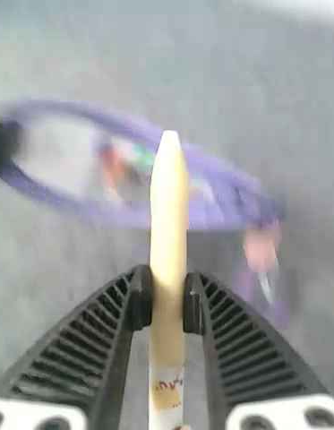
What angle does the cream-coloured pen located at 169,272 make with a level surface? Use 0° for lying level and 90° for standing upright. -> 39 deg
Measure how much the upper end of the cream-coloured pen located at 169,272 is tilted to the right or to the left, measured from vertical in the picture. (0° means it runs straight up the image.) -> 2 deg right
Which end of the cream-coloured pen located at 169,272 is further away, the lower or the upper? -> lower
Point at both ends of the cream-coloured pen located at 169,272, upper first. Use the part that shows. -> 173,131 and 164,429
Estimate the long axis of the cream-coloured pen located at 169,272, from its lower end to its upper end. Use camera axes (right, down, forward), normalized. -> x=0.03, y=-0.99, z=-0.16
